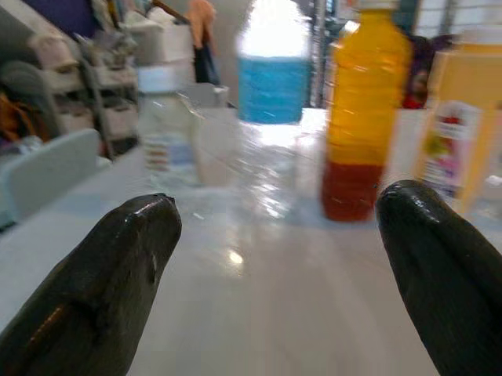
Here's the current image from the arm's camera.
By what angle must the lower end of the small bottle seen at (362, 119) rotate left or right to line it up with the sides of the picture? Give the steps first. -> Ends: lower (343, 221); upper (384, 0)
Result: Turn it right by 10 degrees
